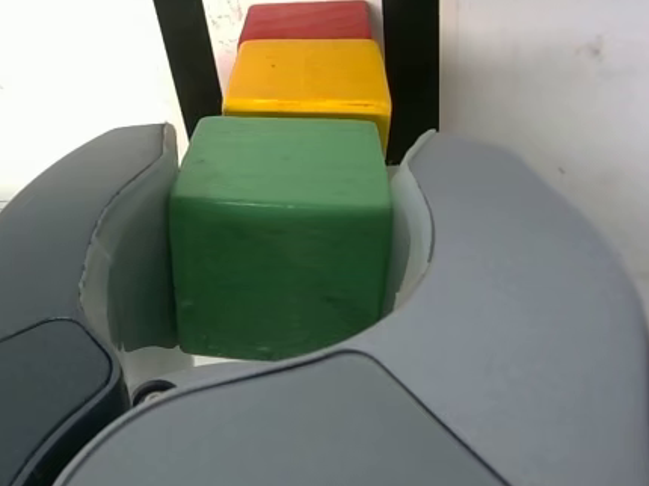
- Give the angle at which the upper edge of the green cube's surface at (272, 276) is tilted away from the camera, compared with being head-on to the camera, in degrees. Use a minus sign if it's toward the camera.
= -35
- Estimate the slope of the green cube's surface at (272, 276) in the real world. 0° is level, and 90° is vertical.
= 8°
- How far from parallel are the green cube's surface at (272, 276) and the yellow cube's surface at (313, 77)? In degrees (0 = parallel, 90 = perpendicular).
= 83°
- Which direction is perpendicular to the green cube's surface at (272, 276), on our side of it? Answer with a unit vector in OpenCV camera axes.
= (-0.02, 0.53, -0.85)
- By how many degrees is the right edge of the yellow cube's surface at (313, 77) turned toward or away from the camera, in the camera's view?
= 4° away
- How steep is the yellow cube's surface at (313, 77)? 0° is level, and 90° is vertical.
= 89°
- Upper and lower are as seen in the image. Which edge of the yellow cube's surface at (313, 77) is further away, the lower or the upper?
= upper
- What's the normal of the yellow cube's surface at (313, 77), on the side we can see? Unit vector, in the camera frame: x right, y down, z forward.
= (0.06, -0.78, -0.63)
